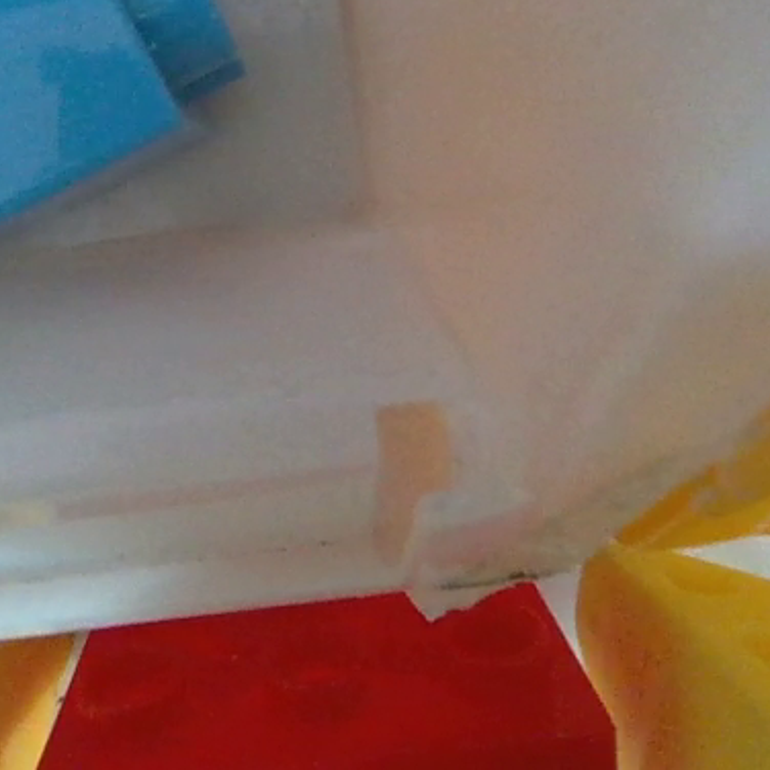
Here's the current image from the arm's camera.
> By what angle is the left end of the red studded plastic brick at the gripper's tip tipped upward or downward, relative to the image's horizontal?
down by 2°
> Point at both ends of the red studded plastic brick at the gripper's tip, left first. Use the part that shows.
<49, 693> and <603, 671>
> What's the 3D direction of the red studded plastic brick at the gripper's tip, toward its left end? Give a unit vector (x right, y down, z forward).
x=-1.00, y=0.06, z=-0.05
